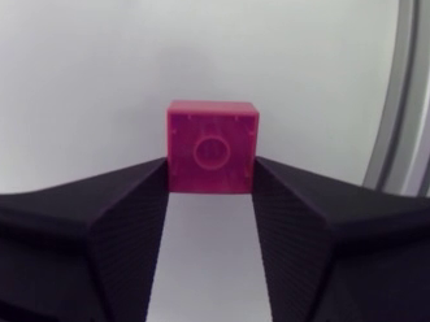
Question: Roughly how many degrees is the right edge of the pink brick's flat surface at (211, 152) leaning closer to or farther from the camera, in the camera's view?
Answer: Farther by 1 degree

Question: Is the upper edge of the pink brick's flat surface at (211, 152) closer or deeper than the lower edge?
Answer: Closer

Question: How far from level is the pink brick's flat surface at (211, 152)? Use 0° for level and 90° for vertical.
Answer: 4 degrees

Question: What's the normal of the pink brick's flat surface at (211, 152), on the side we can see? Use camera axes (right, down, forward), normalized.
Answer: [0.04, 0.35, -0.94]

